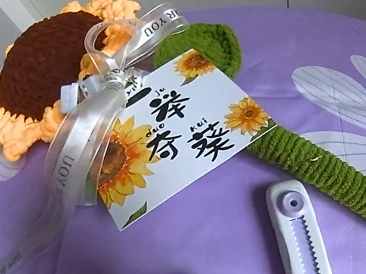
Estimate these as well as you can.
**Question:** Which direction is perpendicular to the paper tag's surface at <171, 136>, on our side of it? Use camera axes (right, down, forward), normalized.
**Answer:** x=-0.23, y=-0.48, z=-0.85

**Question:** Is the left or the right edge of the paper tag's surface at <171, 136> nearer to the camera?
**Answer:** right

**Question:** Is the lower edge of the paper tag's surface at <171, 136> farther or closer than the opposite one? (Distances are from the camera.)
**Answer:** closer

